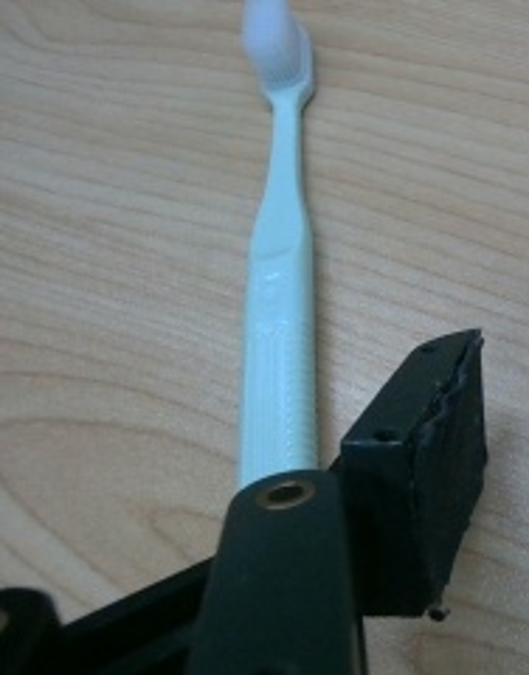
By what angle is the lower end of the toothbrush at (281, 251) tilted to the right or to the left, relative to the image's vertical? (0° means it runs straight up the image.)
2° left
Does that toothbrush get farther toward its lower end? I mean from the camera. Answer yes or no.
no
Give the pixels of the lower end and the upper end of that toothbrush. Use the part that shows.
(274, 482) and (291, 2)
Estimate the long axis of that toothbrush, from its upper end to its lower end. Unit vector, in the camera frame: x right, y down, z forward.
[-0.03, 0.83, -0.56]
